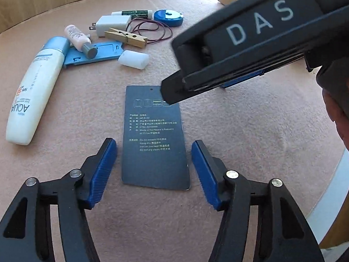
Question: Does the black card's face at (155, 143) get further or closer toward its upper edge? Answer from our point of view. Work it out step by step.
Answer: Normal (right, down, forward): (0.12, -0.43, -0.89)
Result: Further

